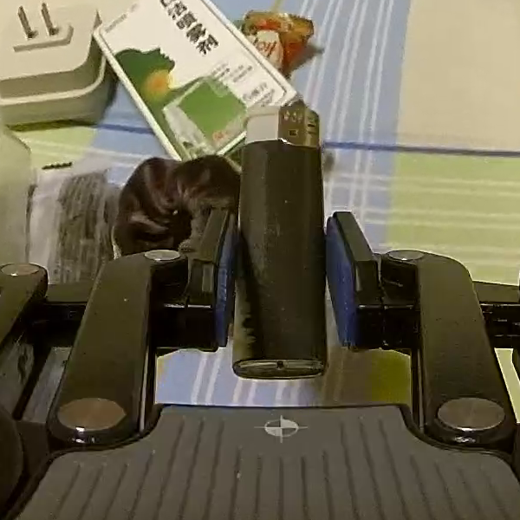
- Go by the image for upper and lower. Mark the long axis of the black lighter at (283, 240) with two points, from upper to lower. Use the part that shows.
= (283, 102) and (282, 379)
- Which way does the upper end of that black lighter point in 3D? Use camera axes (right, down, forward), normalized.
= [0.02, -0.96, 0.27]
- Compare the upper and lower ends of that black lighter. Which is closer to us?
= Lower.
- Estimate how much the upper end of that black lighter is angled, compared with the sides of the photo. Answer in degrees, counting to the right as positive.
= 0
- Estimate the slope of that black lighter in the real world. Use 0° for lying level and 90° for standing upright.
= 16°.
